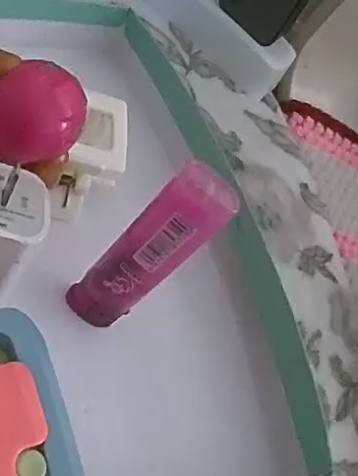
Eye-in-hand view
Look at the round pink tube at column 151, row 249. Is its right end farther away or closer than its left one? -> closer
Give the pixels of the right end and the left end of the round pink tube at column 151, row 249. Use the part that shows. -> column 221, row 177 and column 77, row 318
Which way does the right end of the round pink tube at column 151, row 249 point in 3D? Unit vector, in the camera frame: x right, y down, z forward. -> (0.56, -0.49, -0.66)
